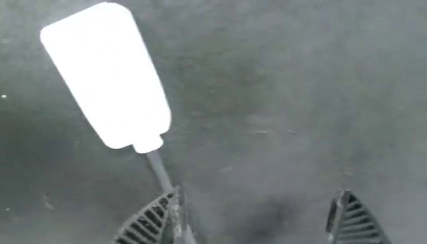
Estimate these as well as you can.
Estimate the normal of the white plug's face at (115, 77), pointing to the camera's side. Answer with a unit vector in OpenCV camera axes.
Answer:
[0.08, 0.31, -0.95]
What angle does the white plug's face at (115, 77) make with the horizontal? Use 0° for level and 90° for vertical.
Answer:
2 degrees.
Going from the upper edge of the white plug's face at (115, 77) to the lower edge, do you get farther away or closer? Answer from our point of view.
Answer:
Farther away.
